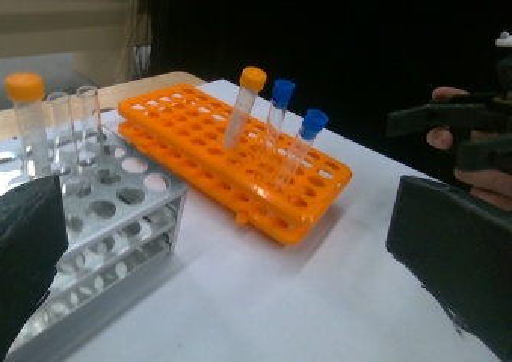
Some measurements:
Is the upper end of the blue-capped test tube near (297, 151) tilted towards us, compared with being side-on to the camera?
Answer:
yes
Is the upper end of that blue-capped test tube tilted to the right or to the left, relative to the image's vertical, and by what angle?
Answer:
right by 28 deg
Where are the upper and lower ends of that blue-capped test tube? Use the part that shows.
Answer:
(319, 110) and (277, 189)
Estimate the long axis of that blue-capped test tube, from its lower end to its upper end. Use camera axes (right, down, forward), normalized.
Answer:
[0.33, -0.72, -0.61]
